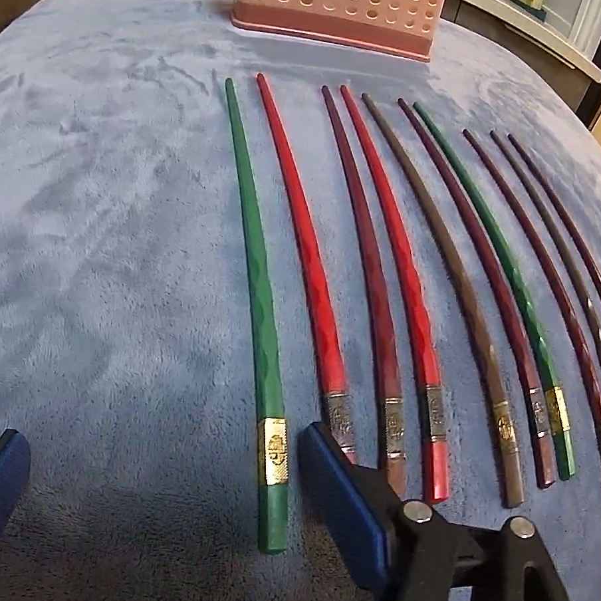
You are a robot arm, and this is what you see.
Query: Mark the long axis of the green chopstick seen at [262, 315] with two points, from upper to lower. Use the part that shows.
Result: [227, 78] and [273, 553]
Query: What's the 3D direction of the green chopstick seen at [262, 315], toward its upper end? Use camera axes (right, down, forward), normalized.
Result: [-0.14, -0.84, 0.52]
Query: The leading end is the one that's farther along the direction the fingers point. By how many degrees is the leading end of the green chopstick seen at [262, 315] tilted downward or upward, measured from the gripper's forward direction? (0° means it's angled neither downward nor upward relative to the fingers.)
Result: 44° upward
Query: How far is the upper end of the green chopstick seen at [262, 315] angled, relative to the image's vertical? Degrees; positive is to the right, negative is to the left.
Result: -6
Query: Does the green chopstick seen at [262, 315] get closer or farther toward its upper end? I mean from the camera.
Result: farther
